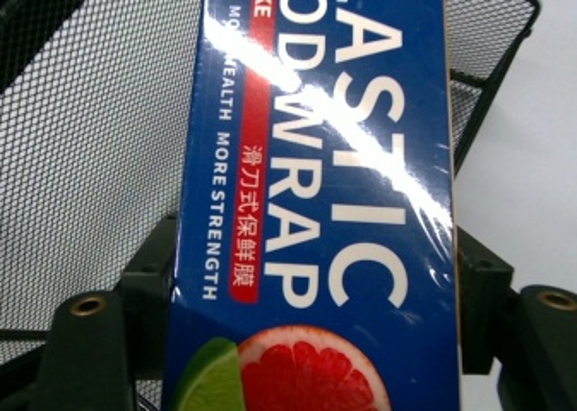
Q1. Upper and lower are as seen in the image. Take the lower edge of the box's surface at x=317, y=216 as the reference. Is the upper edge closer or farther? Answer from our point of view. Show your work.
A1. Normal (right, down, forward): [0.07, -0.19, -0.98]
Result: farther

